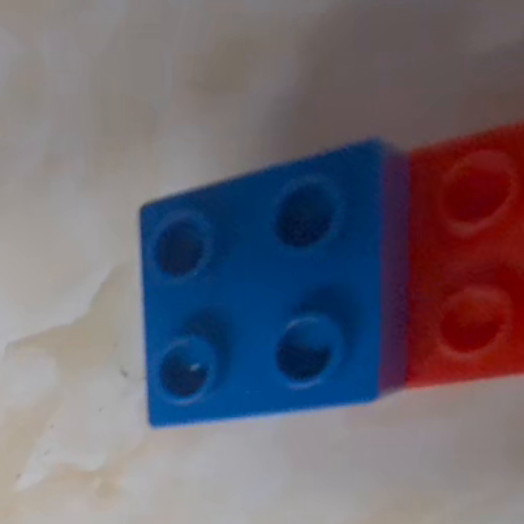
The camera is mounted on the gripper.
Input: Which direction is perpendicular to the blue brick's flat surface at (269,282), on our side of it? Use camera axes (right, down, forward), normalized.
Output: (-0.20, -0.03, -0.98)
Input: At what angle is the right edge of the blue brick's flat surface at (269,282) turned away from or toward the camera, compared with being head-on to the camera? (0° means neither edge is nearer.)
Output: 11° toward.
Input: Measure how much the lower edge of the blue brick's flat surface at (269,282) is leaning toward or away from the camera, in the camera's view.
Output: 1° toward.
